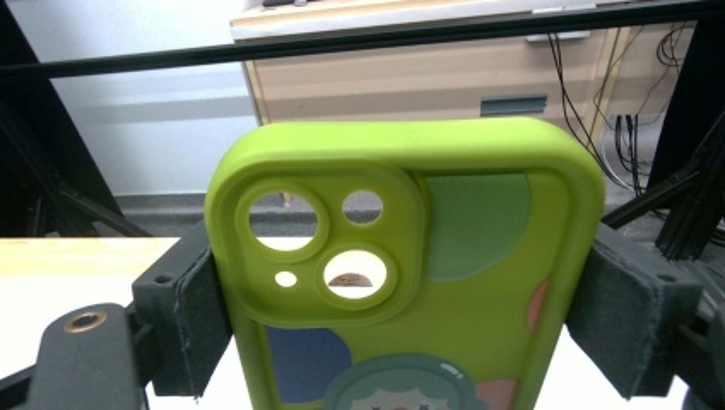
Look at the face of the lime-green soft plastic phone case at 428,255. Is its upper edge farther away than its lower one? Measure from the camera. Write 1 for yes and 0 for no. 0
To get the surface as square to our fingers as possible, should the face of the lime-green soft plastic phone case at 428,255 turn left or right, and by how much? Turn it left by 1 degree.
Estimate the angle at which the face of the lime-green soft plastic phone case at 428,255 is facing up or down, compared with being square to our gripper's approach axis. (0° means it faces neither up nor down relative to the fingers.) Down by 8 degrees.
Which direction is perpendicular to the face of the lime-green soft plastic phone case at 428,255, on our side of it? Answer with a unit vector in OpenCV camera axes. [0.02, 0.44, -0.90]
